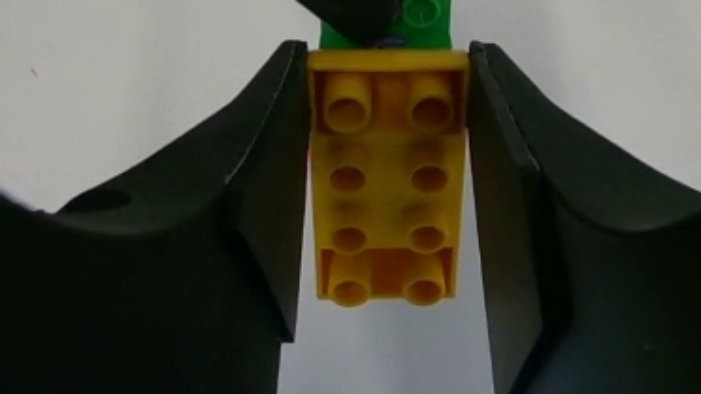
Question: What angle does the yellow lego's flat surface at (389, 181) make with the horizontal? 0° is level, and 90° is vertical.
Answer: 51°

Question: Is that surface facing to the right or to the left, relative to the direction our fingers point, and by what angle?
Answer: 3° to the right

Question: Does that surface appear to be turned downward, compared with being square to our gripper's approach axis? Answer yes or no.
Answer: no

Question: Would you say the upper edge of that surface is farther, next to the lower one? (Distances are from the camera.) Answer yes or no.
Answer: no

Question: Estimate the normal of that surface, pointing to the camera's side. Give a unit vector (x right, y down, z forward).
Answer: [-0.01, 0.63, -0.77]

